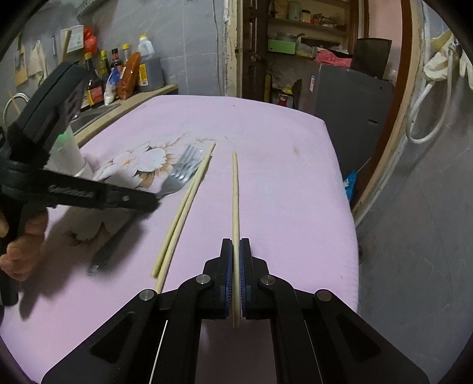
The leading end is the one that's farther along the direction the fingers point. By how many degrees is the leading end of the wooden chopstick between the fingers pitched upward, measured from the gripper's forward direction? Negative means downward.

30

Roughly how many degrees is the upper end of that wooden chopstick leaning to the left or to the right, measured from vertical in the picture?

0°

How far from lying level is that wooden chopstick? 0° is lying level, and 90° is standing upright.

3°

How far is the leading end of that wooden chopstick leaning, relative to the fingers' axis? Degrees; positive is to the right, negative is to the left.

0

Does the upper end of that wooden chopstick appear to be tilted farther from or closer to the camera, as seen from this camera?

farther from the camera

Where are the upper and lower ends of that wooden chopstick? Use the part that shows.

(235, 151) and (236, 327)

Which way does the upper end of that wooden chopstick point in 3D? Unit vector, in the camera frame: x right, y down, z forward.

[-0.01, -0.68, 0.73]

